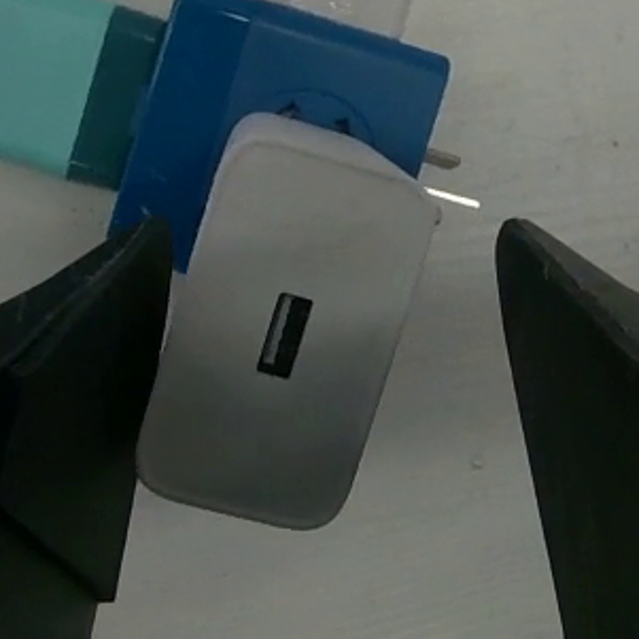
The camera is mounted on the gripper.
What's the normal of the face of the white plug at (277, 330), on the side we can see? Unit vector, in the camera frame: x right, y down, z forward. [0.08, 0.26, -0.96]
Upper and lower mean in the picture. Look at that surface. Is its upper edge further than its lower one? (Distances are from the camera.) no
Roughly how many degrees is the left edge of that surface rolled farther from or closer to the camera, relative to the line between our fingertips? 6 degrees closer to the camera
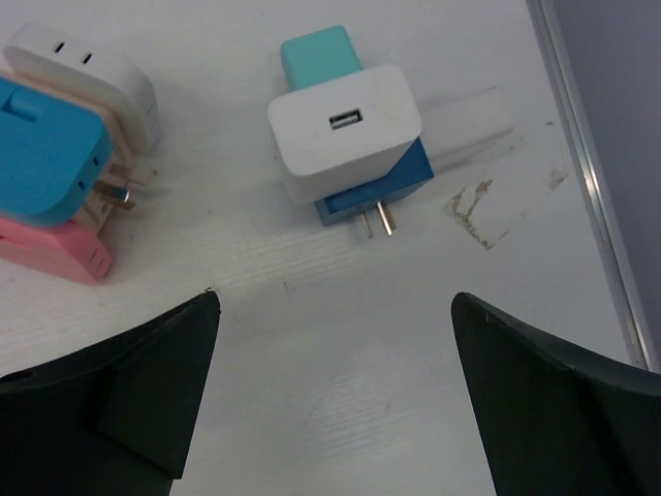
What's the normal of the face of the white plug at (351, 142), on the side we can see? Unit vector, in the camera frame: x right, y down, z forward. [0.09, -0.10, -0.99]
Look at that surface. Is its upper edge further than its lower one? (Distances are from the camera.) yes
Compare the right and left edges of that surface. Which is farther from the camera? the right edge
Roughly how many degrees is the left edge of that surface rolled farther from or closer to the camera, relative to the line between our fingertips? 7 degrees closer to the camera
